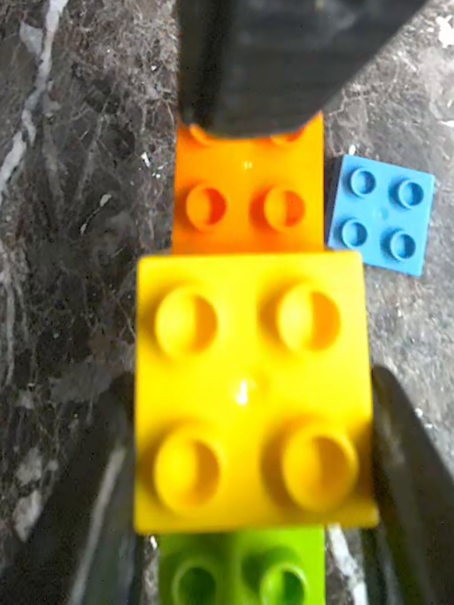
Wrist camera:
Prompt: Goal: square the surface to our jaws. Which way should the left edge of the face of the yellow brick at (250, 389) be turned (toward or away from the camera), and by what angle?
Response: Turn it 1° away from the camera

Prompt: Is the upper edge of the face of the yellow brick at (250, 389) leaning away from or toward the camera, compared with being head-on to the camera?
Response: Toward the camera

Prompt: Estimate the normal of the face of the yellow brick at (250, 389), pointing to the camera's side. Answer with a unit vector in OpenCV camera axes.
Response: [-0.01, 0.10, -1.00]

